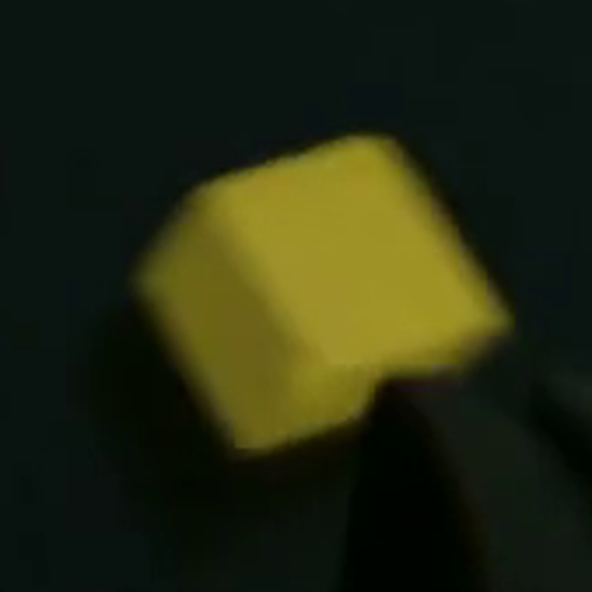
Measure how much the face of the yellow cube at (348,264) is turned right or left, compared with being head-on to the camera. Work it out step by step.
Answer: Normal (right, down, forward): x=0.40, y=-0.40, z=-0.83
Result: right by 27°
